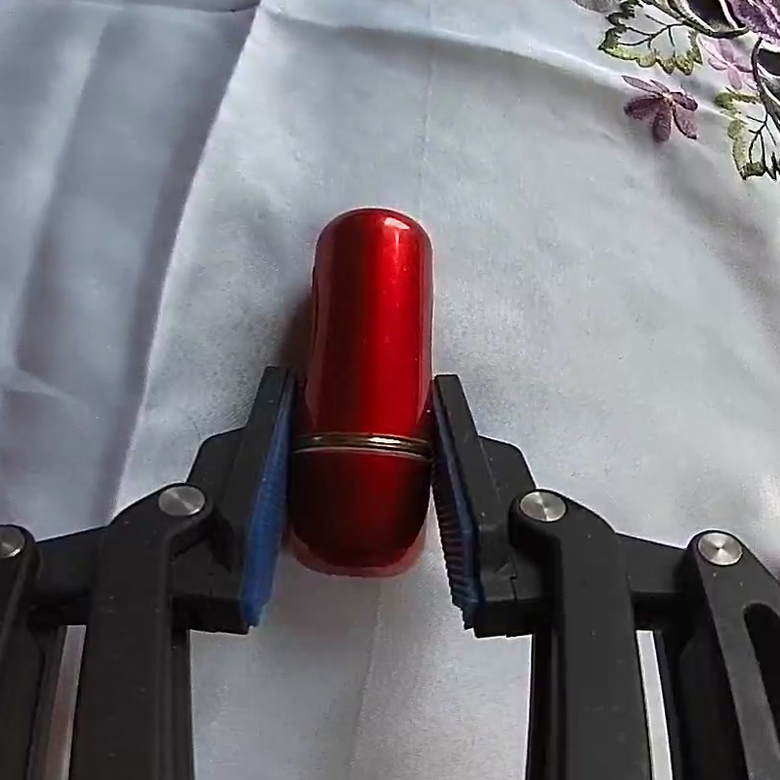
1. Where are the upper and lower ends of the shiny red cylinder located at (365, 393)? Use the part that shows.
(383, 209) and (346, 574)
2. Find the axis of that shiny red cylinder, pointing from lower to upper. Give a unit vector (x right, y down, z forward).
(0.08, -0.98, 0.19)
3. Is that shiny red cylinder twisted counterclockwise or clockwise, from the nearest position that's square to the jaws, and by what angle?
clockwise by 7°
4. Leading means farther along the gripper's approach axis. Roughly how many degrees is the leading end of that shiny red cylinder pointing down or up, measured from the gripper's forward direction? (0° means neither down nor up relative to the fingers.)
up by 50°
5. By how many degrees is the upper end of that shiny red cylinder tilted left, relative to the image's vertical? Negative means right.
-6
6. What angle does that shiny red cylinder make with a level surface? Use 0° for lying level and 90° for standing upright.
2°
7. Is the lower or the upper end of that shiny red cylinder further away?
the upper end
